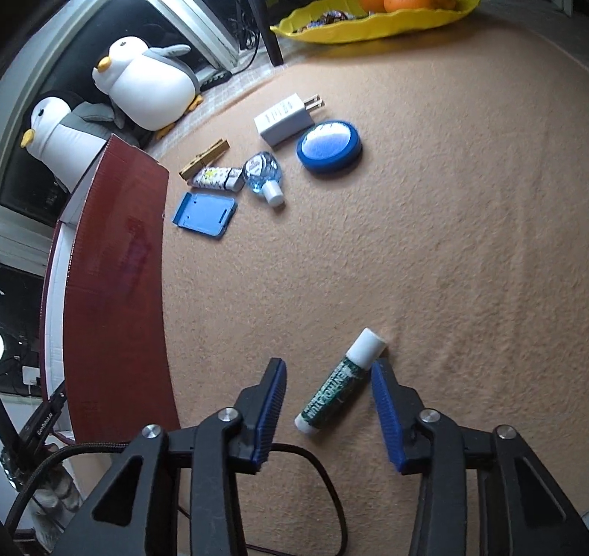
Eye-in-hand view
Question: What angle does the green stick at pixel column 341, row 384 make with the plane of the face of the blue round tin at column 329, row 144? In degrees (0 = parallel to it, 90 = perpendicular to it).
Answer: 5 degrees

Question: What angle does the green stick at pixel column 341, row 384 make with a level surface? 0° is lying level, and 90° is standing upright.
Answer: 4 degrees

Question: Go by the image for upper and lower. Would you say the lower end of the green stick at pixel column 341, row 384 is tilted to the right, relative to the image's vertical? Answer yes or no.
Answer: no

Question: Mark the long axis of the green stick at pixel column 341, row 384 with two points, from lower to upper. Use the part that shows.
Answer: column 302, row 432 and column 378, row 334

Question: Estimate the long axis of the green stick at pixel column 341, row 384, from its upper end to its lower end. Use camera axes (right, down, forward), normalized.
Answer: x=-0.59, y=0.81, z=-0.01

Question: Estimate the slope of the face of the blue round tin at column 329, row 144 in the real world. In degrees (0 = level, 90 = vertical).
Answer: 2 degrees

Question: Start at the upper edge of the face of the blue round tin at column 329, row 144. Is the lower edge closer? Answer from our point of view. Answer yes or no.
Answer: yes

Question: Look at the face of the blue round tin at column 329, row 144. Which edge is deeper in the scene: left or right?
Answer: the left edge

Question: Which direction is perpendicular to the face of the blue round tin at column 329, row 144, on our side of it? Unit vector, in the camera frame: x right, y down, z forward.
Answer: x=-0.45, y=-0.22, z=-0.87

